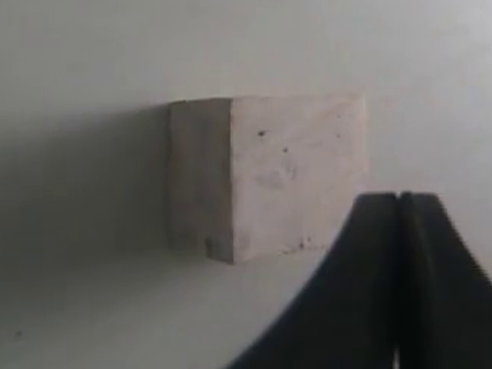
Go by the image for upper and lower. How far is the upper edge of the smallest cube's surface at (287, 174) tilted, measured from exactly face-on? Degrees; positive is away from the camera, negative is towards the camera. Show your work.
Normal (right, down, forward): (0.49, 0.06, -0.87)
Result: -3
